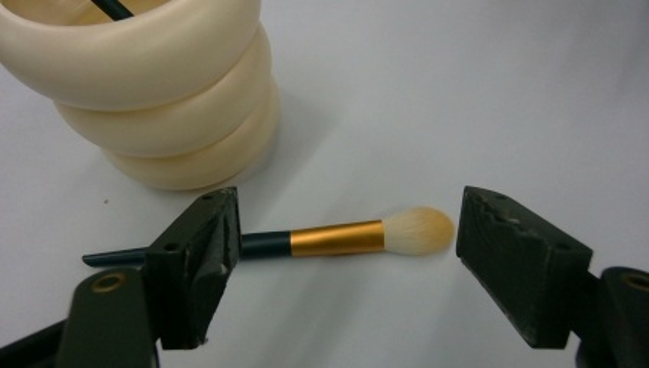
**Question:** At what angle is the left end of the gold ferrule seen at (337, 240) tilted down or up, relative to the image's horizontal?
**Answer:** down by 6 degrees

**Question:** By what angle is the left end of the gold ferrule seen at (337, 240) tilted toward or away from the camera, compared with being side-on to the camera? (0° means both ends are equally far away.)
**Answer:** 0 degrees

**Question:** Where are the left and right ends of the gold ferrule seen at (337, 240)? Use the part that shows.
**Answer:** (290, 245) and (383, 235)

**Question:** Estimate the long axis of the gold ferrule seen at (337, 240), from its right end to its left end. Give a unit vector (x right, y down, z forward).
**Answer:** x=-0.99, y=0.11, z=0.02

